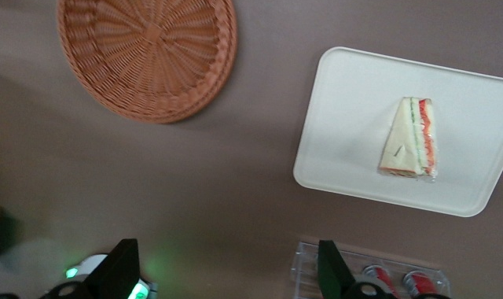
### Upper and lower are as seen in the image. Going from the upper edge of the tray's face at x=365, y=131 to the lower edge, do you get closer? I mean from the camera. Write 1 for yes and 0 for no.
0

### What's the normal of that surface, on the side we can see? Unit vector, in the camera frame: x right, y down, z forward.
x=-0.07, y=0.32, z=-0.94

